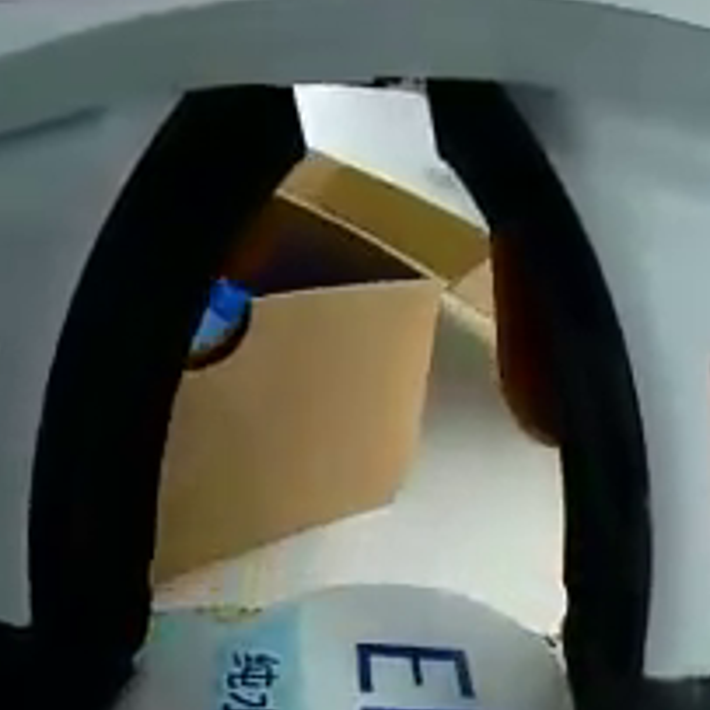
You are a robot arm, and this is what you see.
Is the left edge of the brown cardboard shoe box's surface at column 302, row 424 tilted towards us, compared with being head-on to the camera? yes
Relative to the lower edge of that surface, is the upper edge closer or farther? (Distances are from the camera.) closer
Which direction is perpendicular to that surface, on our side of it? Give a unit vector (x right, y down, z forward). x=0.53, y=0.43, z=-0.73
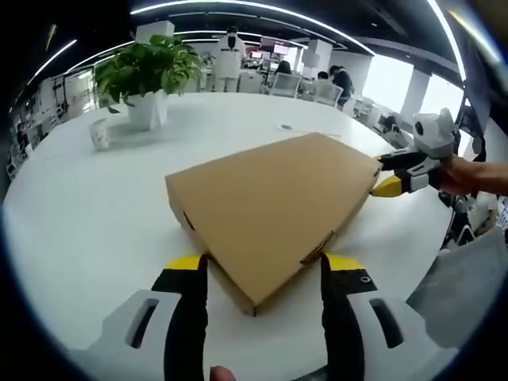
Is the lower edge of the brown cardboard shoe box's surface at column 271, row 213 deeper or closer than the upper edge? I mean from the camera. closer
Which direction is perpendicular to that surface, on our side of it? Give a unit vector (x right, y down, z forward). x=0.08, y=-0.75, z=-0.66
